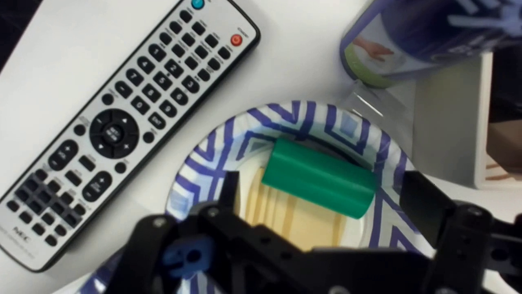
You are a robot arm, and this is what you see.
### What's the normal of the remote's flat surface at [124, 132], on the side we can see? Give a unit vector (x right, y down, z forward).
(0.01, 0.05, -1.00)

